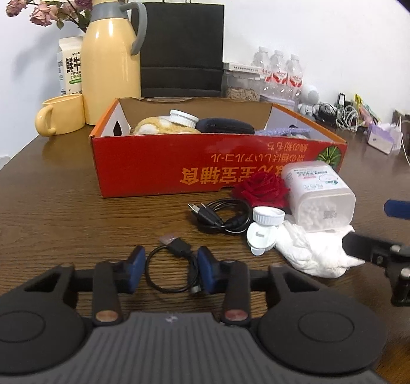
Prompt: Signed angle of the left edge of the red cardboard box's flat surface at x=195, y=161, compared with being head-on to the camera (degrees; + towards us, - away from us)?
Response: 14

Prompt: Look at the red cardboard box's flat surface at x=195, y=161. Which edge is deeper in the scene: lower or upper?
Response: The lower edge

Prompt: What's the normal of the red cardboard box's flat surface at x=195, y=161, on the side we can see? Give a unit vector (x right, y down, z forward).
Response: x=0.23, y=0.60, z=-0.77

